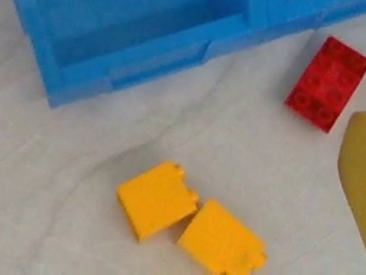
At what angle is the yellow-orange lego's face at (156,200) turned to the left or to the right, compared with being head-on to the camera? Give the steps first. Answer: Normal (right, down, forward): x=0.10, y=-0.20, z=-0.98
Result: 3° to the right
